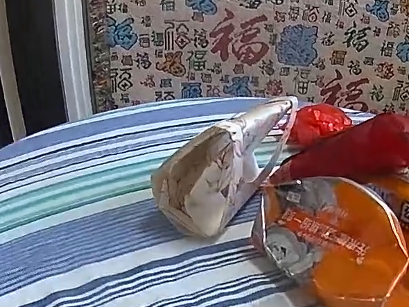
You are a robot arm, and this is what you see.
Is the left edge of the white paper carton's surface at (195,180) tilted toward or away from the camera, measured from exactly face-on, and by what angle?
31° away.

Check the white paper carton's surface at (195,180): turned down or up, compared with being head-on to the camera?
Down.

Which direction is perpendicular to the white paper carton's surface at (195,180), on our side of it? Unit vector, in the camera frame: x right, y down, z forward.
[-0.48, 0.29, -0.83]

